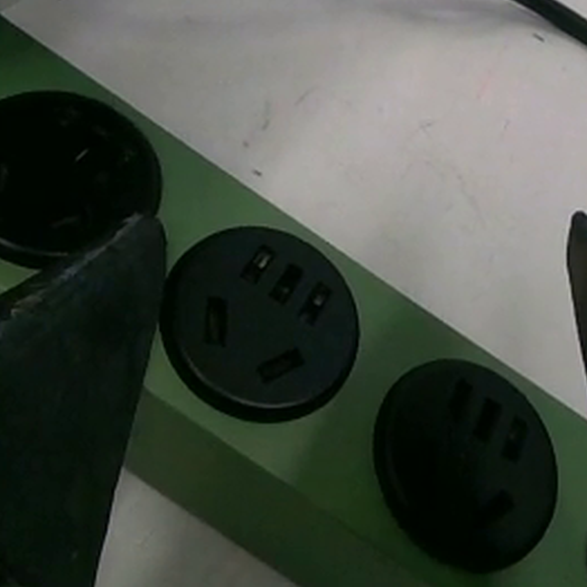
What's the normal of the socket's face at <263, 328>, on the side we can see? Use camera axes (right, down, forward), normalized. [0.33, -0.43, -0.84]
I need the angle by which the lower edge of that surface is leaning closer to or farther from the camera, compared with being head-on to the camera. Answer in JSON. {"direction": "closer", "degrees": 25}
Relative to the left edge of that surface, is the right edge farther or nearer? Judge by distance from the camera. farther
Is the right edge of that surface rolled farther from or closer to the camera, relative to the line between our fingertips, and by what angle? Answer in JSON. {"direction": "farther", "degrees": 25}
